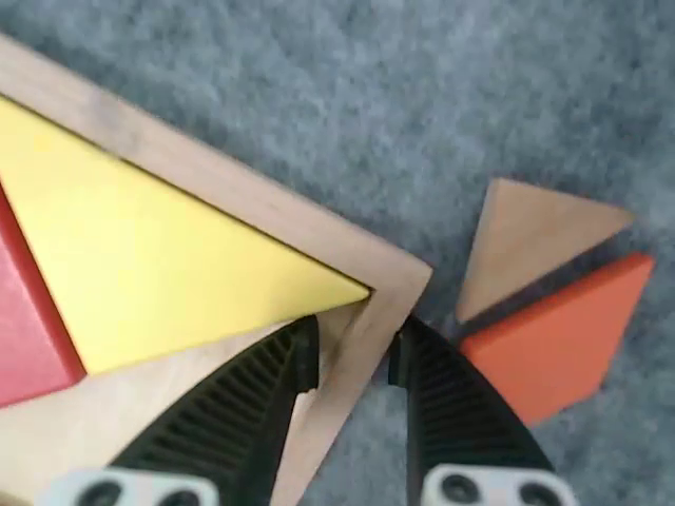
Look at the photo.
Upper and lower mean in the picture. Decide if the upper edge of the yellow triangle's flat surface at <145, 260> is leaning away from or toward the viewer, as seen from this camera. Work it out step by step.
Normal (right, down, forward): [0.02, 0.29, -0.96]
Result: toward the viewer
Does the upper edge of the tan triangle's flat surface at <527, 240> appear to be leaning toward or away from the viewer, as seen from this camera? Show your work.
Normal (right, down, forward): [0.01, 0.24, -0.97]
Result: toward the viewer
